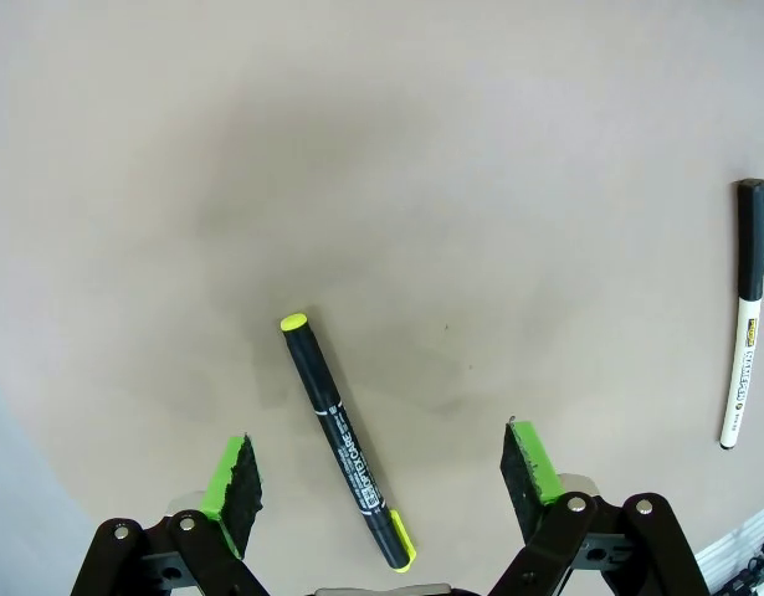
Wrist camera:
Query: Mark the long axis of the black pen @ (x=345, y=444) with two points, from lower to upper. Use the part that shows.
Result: (x=405, y=571) and (x=289, y=315)
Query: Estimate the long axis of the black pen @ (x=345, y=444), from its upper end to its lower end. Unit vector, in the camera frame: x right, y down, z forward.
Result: (0.30, 0.90, 0.32)
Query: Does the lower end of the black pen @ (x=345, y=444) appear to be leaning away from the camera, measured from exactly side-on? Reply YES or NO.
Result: YES
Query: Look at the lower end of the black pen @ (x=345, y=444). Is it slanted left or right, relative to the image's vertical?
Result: Right.
